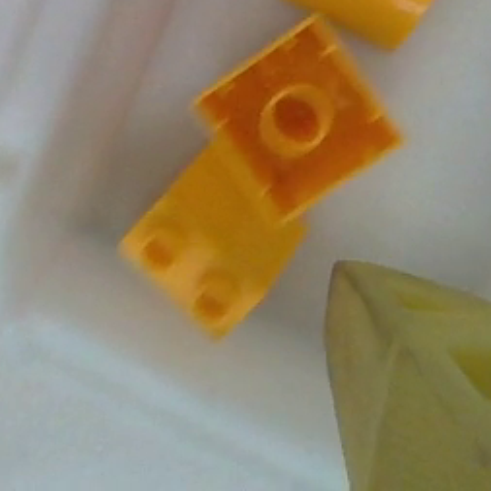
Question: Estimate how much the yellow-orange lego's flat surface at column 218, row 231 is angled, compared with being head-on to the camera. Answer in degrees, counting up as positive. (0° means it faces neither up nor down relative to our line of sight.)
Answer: 9

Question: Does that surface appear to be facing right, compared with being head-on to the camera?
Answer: Yep

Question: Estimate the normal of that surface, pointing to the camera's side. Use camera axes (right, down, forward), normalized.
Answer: [0.31, -0.14, -0.94]

